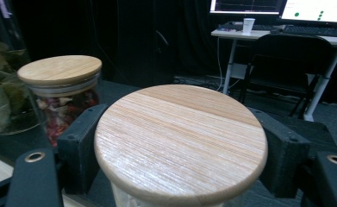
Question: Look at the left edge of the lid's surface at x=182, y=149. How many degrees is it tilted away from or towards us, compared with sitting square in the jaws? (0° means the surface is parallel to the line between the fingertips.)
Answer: 4 degrees away from us

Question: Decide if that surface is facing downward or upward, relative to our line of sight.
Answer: Upward

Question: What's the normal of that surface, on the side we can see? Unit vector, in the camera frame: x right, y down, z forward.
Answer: [-0.01, -0.80, -0.60]

